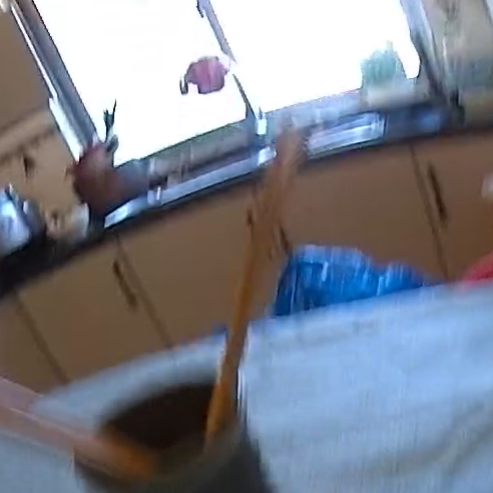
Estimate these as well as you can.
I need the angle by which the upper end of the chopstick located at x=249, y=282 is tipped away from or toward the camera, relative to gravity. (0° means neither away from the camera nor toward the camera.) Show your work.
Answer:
Ends: upper x=290, y=129; lower x=215, y=440
Axis, lower to upper (right, down, forward): (0.21, -0.98, -0.01)
Up: (-0.34, -0.92, -0.21)
Result: away by 10 degrees
